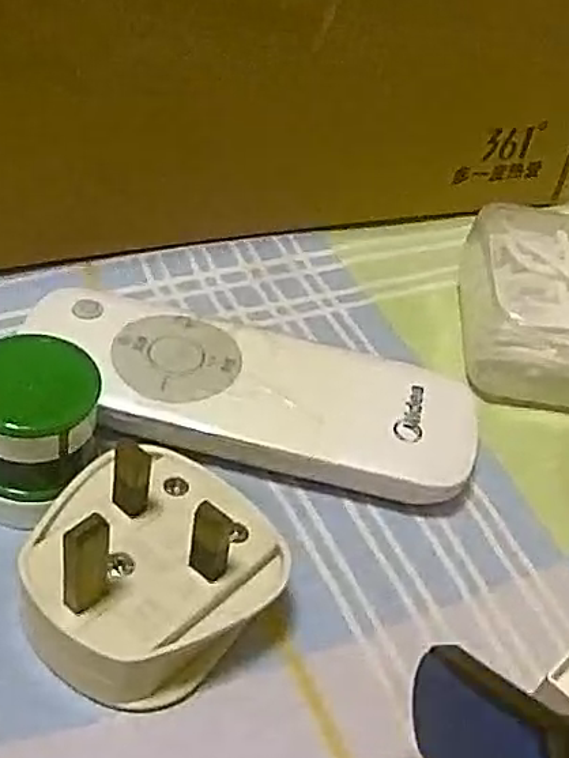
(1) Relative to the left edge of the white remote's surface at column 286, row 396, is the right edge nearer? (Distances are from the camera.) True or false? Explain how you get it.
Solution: Normal (right, down, forward): [0.14, -0.69, -0.71]
Result: false
